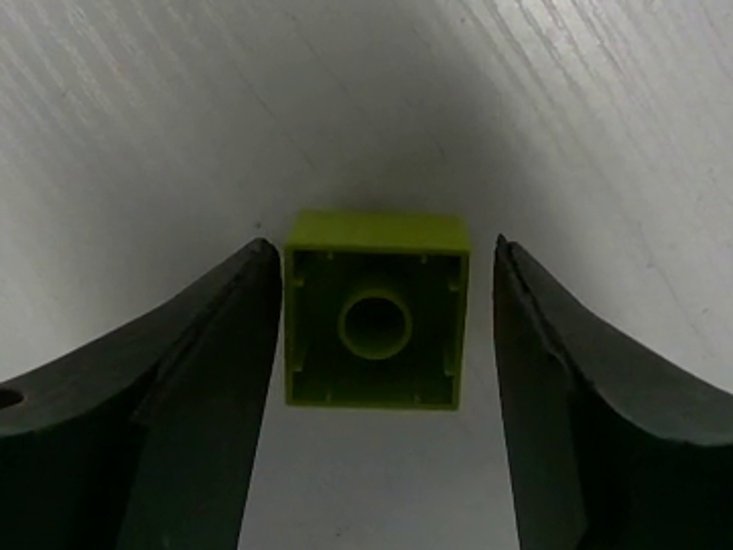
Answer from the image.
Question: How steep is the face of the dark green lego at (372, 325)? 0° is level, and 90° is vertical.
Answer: 1 degree

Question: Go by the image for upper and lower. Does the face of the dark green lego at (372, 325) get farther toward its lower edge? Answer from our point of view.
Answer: Yes

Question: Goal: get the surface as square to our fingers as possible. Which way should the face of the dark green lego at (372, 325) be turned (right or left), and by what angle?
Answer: Turn it 3 degrees left

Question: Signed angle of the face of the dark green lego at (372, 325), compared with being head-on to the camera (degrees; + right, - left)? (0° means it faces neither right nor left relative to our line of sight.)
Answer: -1

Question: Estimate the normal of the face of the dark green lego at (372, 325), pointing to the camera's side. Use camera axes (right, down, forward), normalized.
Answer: [-0.02, 0.35, -0.94]

